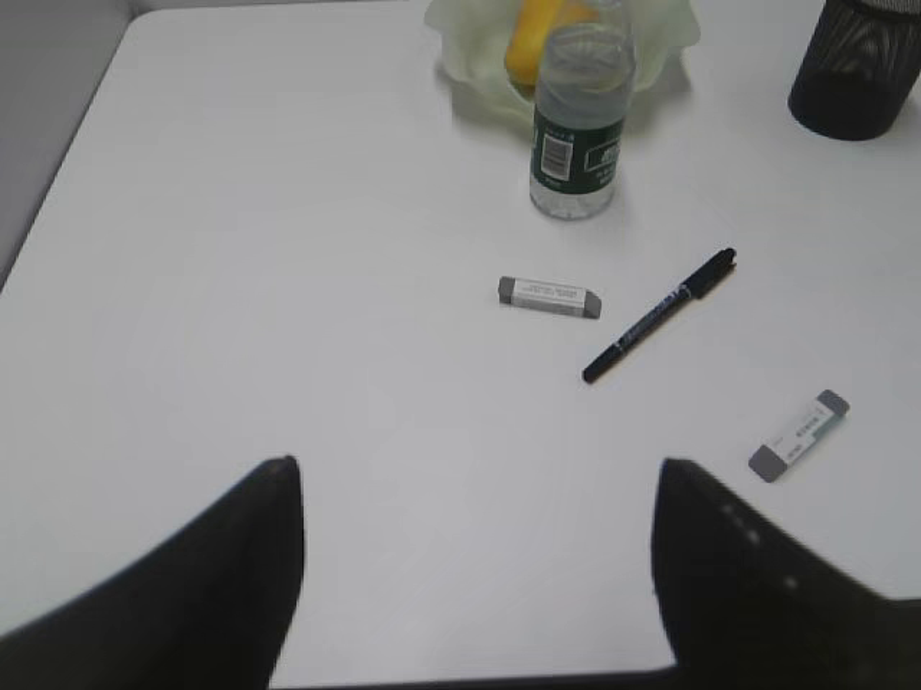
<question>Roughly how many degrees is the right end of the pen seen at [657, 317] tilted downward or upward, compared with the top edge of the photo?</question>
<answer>upward by 40°</answer>
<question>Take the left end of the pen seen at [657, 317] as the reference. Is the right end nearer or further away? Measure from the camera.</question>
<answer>further away</answer>
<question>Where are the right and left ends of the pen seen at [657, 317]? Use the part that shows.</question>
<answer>[735, 252] and [583, 378]</answer>
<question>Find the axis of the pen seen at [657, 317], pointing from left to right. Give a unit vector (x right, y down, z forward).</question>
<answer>x=0.75, y=-0.56, z=0.34</answer>
